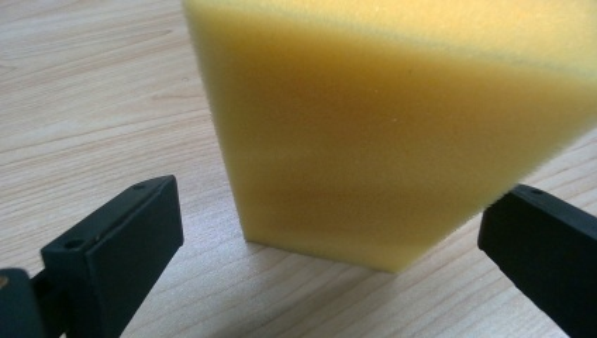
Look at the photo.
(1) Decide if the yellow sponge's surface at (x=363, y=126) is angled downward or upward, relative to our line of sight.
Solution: Downward.
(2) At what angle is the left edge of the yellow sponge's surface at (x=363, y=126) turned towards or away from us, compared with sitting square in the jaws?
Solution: 11 degrees away from us.
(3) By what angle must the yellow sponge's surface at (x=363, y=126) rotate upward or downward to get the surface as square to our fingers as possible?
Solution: Turn it 39 degrees upward.
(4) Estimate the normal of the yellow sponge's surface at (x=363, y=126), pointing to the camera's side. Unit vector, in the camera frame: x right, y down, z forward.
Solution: [-0.19, 0.82, -0.54]
